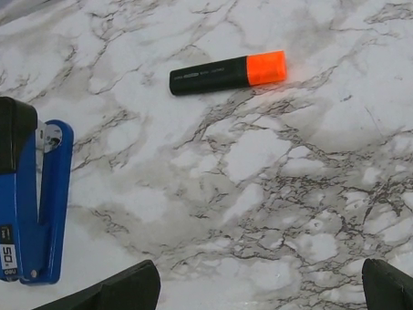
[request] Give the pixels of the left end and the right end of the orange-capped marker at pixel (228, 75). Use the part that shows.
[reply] (169, 86) and (287, 64)
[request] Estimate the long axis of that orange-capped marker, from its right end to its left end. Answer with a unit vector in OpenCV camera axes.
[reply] (-0.93, 0.15, 0.34)
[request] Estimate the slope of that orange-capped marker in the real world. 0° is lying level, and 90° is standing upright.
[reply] 3°
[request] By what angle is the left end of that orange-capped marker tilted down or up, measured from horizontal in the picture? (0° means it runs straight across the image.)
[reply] Down by 10°
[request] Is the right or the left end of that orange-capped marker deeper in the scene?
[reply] The left end
